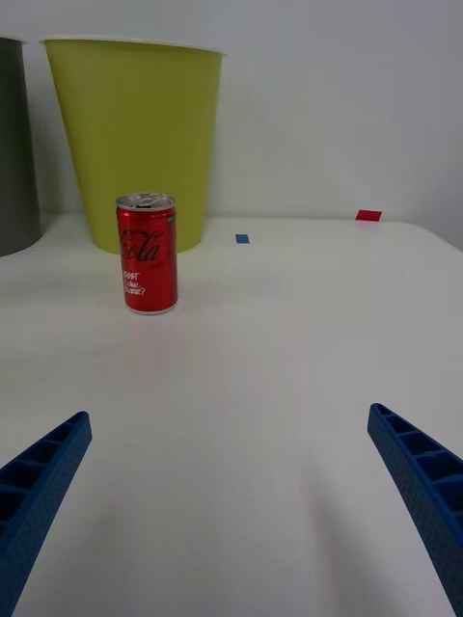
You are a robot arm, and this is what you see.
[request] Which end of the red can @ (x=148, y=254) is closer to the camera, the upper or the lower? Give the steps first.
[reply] Ends: upper (x=145, y=193); lower (x=151, y=313)
Axis, lower to upper (right, down, forward): x=0.07, y=-0.85, z=-0.52
Result: Upper.
